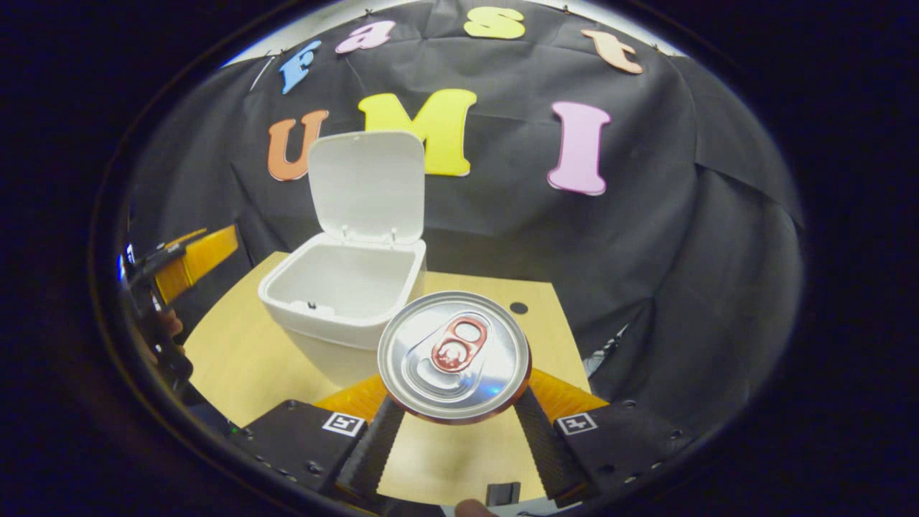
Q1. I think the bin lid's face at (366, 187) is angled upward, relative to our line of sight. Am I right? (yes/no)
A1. No.

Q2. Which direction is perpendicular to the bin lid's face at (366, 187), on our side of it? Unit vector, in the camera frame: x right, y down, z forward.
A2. (-0.07, 0.57, -0.82)

